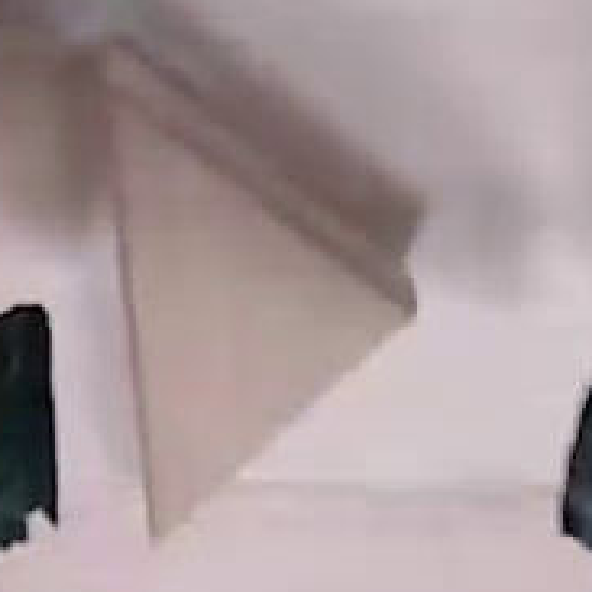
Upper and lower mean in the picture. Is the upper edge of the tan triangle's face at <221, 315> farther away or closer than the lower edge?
Closer
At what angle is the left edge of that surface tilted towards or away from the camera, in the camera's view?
4 degrees towards
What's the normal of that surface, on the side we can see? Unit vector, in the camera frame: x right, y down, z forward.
[0.10, 0.50, -0.86]
